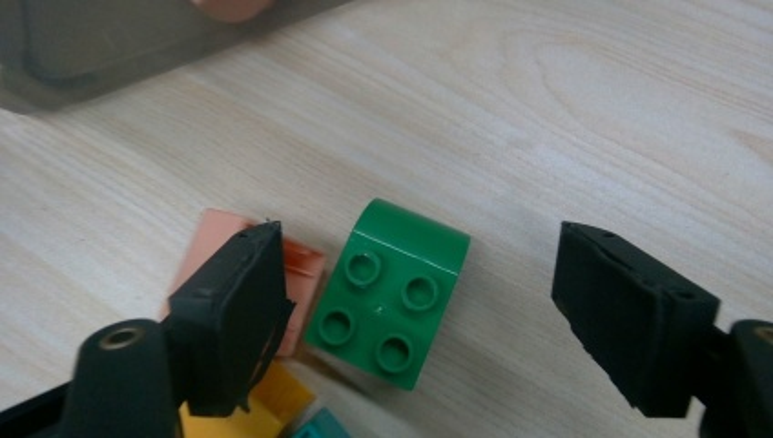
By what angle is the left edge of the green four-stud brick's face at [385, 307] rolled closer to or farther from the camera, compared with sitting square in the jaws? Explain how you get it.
Normal (right, down, forward): x=-0.10, y=-0.22, z=-0.97
Line between the fingertips: x=1.00, y=0.01, z=0.01
Result: 6° farther
